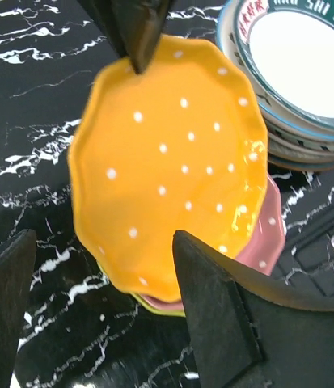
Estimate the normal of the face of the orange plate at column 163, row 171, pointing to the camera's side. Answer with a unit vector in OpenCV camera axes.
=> x=0.64, y=0.11, z=-0.76
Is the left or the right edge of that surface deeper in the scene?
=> right
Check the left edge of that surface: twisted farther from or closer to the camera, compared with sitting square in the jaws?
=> closer
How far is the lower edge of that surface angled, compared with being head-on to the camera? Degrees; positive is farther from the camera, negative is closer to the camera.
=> 4
